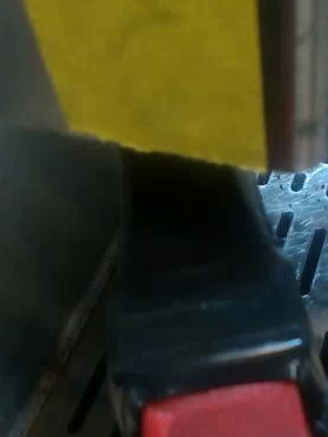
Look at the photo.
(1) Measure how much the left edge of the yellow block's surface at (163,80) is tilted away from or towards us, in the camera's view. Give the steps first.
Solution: Normal (right, down, forward): x=-0.44, y=0.57, z=-0.69
Result: Away by 30°
